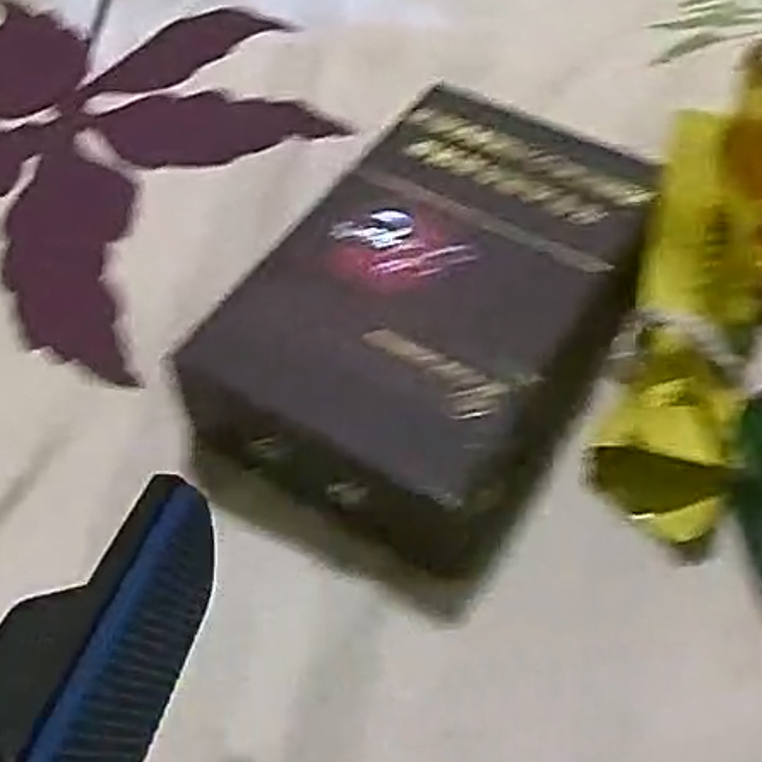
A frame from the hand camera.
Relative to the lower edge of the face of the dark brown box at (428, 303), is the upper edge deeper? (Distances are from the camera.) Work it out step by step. Normal (right, down, forward): x=-0.04, y=-0.59, z=-0.80
Result: Yes
